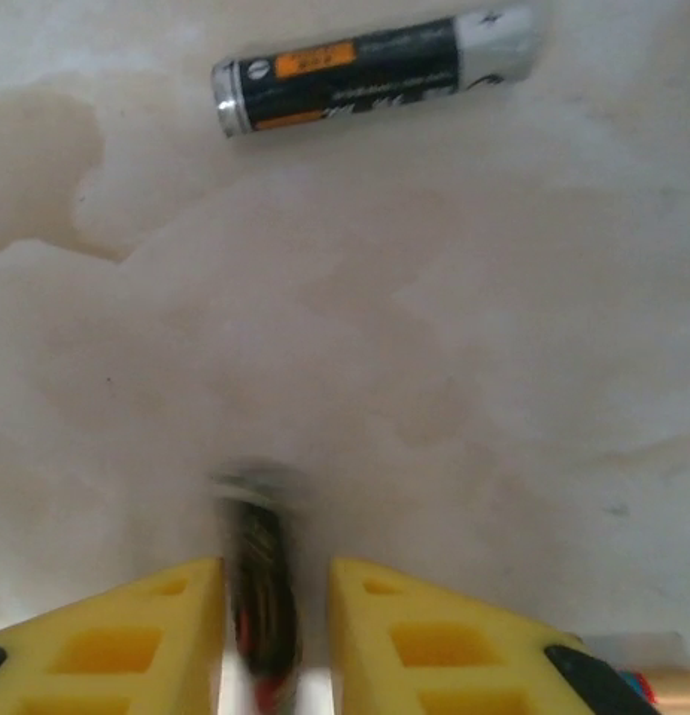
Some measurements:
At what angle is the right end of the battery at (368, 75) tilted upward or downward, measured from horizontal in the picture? Upward by 12°.
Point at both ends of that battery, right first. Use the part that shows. (537, 39) and (217, 107)
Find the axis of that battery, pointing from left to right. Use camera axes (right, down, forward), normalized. (0.99, -0.14, -0.04)
